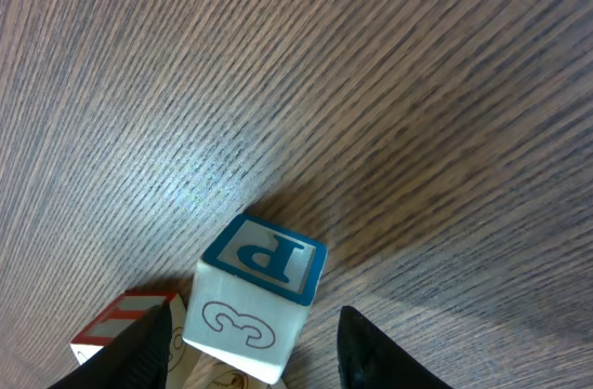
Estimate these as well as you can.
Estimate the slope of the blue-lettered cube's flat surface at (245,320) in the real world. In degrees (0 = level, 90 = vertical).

1°.

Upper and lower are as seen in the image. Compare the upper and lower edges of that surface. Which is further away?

Lower.

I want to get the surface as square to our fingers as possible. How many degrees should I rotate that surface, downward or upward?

Turn it down by 2°.

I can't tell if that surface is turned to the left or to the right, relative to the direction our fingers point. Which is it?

Left.

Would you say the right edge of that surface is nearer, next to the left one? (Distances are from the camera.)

Yes.

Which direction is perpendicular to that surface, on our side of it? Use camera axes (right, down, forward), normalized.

(-0.22, 0.36, -0.90)

